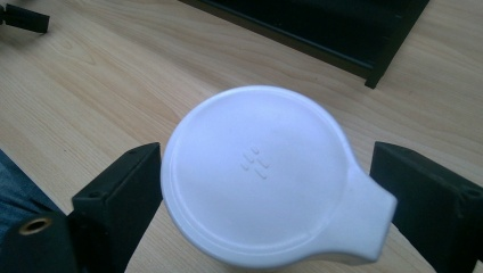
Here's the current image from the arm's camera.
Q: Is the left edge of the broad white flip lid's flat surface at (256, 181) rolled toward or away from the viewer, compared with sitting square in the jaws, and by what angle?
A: Away by 5°
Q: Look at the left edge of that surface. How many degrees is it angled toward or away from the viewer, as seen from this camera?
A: Away by 2°
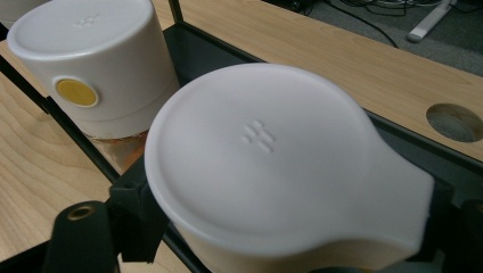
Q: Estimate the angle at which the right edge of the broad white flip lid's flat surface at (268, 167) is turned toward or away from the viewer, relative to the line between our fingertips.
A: Toward by 1°
